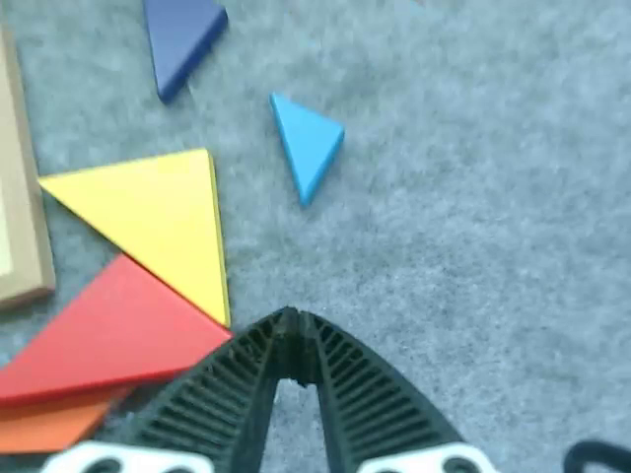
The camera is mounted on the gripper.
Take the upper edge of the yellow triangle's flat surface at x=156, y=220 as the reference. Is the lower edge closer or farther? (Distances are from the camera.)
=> closer
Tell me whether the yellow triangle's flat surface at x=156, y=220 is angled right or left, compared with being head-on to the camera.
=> left
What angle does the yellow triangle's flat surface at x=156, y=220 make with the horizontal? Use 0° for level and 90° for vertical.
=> 1°
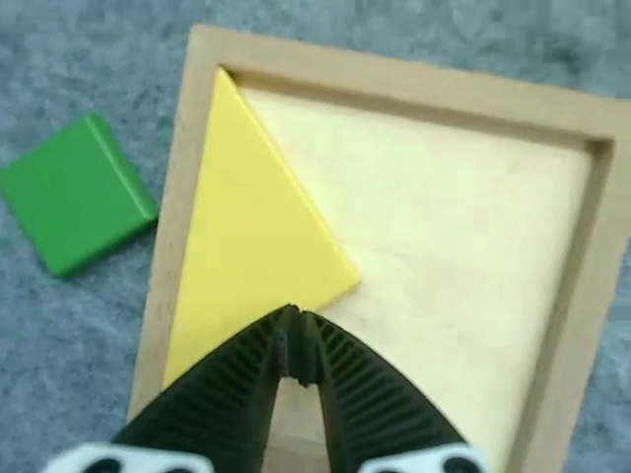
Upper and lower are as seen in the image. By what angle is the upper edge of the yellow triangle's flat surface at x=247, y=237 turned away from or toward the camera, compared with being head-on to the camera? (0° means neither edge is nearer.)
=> 7° toward the camera
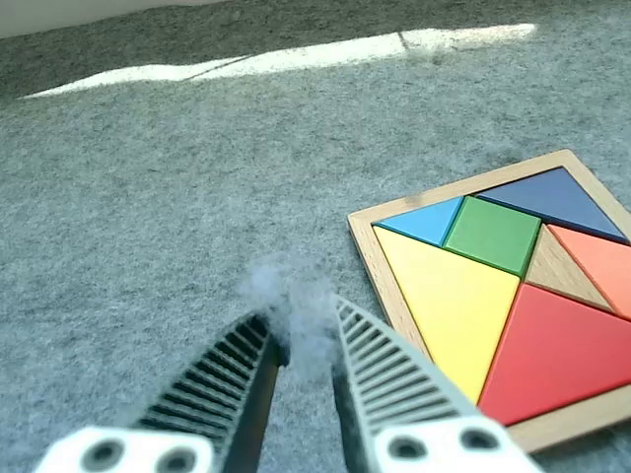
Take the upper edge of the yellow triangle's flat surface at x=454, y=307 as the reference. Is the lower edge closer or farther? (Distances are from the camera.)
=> closer
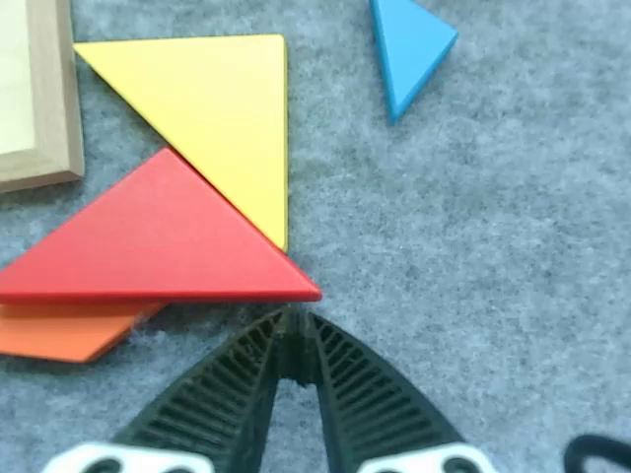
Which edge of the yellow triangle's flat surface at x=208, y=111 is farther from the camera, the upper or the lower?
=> the upper edge
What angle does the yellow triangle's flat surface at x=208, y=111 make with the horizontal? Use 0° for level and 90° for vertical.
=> 1°
